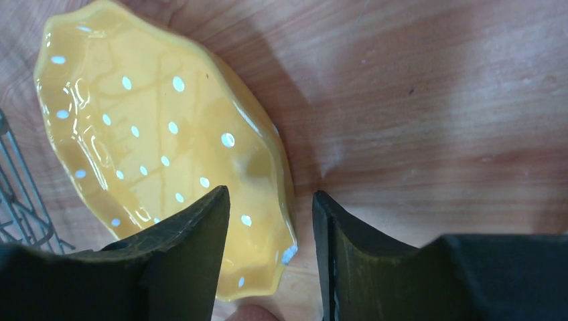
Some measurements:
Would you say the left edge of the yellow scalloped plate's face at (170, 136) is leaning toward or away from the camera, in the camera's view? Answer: Away from the camera.
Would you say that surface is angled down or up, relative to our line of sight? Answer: Down.
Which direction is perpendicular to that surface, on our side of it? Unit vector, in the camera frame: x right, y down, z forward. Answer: (-0.43, 0.47, -0.77)
